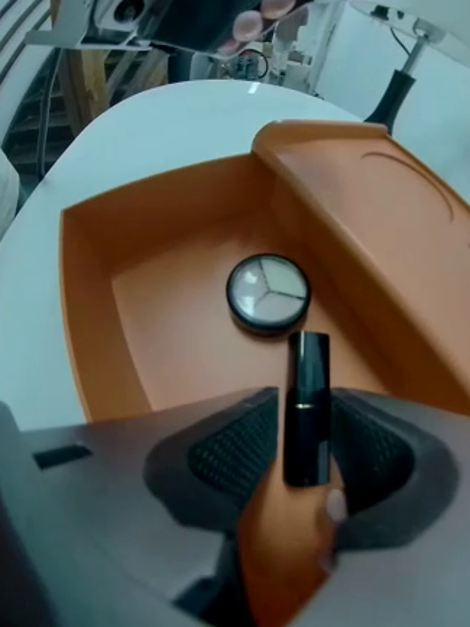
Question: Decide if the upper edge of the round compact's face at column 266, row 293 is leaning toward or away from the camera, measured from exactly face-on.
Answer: away

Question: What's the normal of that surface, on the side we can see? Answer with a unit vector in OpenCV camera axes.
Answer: x=-0.04, y=-0.32, z=-0.95

